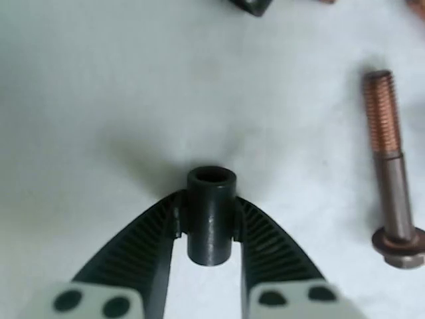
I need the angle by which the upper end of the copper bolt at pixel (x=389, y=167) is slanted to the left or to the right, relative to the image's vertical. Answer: 8 degrees left
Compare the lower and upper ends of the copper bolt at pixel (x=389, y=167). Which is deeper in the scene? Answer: lower
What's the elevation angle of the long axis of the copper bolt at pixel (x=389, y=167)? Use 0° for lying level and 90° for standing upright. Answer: 3 degrees
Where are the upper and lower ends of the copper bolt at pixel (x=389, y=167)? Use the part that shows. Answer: (x=376, y=70) and (x=403, y=268)
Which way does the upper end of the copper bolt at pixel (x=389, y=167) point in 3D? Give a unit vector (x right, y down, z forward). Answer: (-0.31, -0.90, -0.31)
